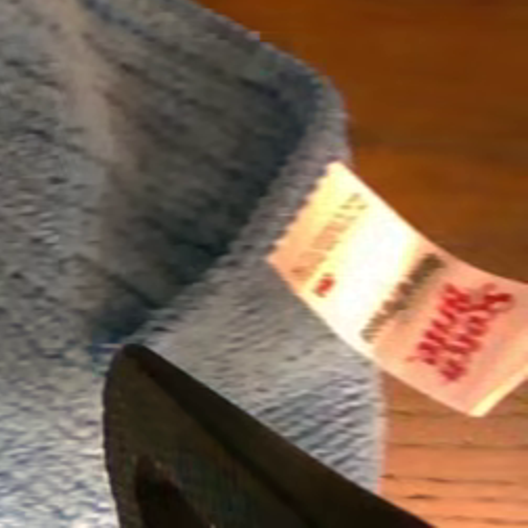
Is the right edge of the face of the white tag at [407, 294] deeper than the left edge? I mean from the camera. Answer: Yes
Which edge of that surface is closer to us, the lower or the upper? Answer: The upper edge
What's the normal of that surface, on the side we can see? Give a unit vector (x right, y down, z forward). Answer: x=0.52, y=0.23, z=-0.82
